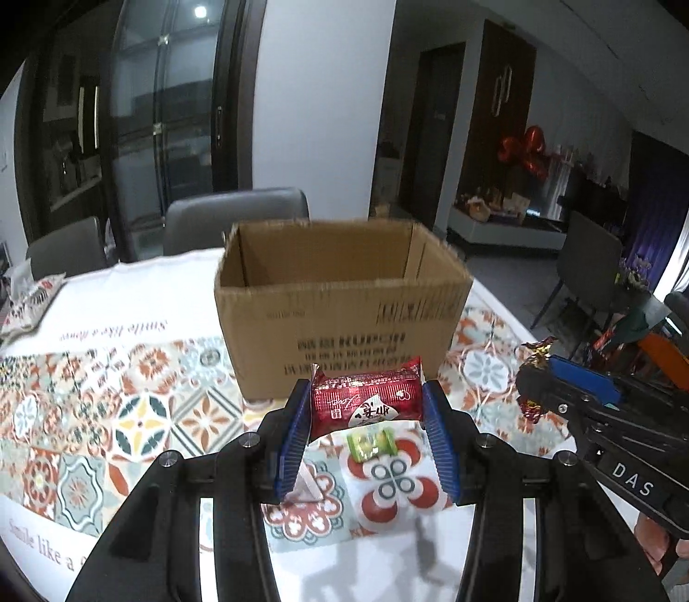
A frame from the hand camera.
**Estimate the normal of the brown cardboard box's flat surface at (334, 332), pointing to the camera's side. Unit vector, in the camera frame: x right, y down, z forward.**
[0.17, 0.60, -0.78]

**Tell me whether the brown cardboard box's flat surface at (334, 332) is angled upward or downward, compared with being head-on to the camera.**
down

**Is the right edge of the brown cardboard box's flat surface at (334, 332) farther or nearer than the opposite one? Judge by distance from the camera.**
farther

